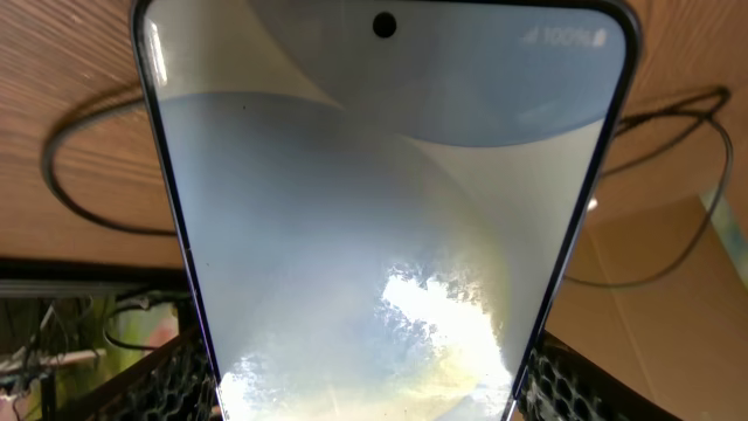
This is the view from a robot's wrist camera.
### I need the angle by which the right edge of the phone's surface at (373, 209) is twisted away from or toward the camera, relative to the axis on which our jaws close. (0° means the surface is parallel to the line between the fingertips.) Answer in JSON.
{"direction": "toward", "degrees": 1}

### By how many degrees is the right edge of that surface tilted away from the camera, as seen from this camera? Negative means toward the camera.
-1

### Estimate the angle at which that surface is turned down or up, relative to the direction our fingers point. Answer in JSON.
{"direction": "down", "degrees": 1}

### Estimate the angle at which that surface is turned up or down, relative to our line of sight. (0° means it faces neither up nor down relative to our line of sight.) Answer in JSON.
{"direction": "down", "degrees": 26}

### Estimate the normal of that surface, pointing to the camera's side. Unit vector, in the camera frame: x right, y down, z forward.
(-0.02, 0.45, -0.89)

